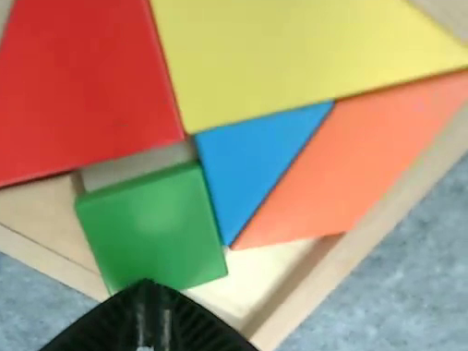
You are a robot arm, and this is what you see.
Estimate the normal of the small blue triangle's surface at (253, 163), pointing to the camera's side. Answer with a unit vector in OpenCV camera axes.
[0.02, 0.39, -0.92]
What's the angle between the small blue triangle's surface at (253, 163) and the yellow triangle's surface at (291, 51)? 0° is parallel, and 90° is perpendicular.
4 degrees
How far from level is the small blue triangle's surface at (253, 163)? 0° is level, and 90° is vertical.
2 degrees
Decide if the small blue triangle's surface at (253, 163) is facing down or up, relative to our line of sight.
down
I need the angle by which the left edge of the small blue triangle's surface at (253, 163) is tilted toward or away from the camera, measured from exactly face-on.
toward the camera by 4 degrees
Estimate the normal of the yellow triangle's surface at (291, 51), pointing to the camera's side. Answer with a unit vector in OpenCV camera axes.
[0.04, 0.33, -0.94]
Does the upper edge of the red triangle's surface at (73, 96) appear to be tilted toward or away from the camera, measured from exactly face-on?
toward the camera
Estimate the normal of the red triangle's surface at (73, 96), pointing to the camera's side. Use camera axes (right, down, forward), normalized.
[0.02, 0.34, -0.94]
